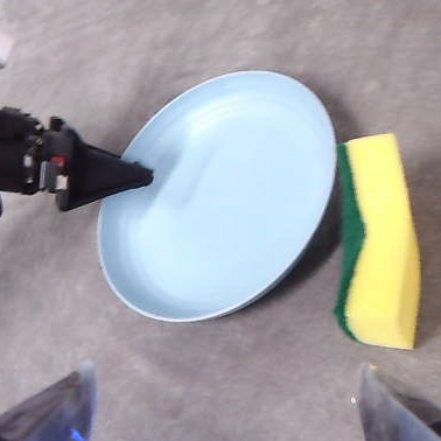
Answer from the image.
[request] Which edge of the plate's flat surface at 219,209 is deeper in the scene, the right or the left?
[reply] left
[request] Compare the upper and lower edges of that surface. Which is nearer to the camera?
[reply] lower
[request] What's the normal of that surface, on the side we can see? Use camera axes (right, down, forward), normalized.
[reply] x=-0.52, y=-0.43, z=-0.74
